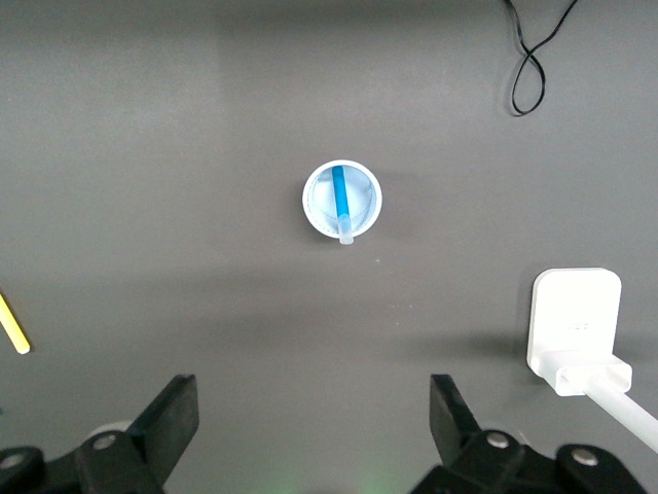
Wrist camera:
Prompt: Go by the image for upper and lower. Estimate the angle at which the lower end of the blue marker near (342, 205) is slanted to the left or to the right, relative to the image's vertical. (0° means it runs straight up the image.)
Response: 7° to the right

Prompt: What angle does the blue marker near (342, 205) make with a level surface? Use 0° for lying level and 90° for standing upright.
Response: 43°

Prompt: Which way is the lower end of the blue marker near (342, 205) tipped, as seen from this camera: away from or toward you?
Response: Toward me

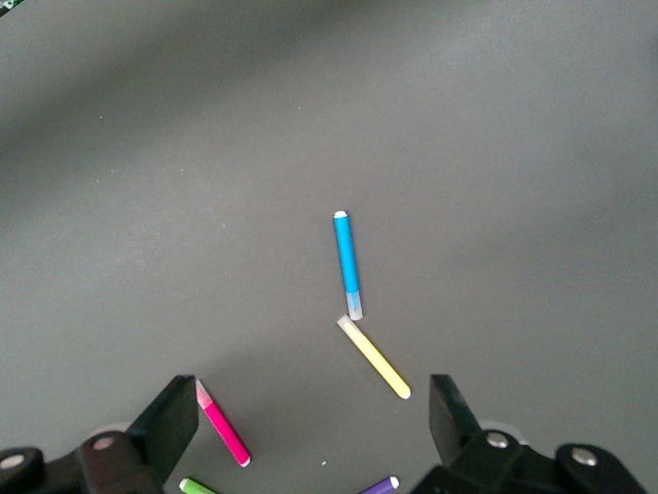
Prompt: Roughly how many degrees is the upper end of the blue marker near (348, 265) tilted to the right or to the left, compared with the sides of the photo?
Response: 8° to the left

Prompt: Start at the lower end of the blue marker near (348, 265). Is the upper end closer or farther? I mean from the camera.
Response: Closer

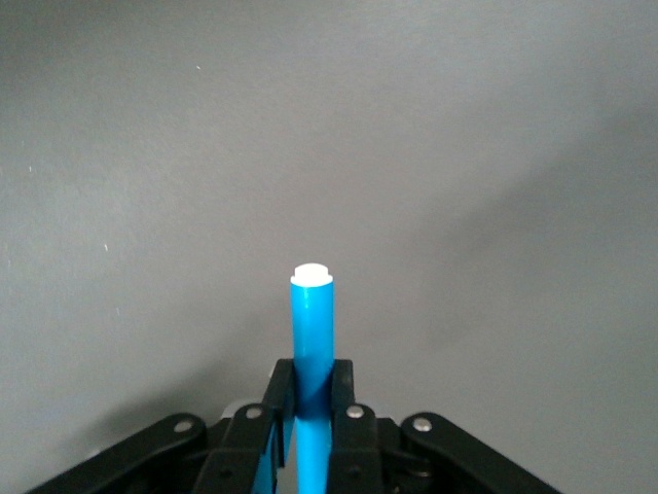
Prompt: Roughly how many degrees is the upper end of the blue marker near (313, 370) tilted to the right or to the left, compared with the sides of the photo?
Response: 1° to the left

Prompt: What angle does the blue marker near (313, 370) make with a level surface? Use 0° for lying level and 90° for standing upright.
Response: 1°

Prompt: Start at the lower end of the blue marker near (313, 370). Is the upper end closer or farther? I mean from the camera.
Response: Closer

